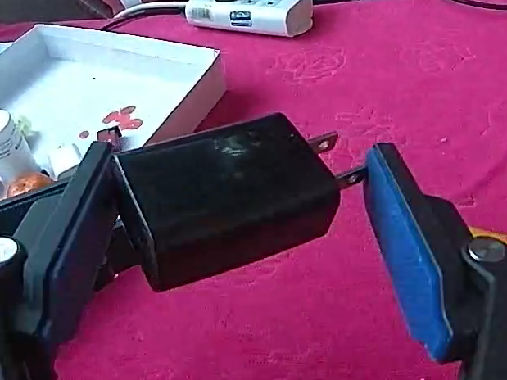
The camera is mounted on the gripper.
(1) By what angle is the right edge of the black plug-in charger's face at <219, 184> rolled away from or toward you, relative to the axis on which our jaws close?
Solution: 5 deg away from me
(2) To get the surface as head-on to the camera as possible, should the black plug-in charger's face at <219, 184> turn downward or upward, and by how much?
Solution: Turn it 37 deg downward
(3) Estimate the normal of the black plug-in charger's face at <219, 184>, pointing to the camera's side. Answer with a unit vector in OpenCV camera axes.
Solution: [0.10, -0.60, -0.80]
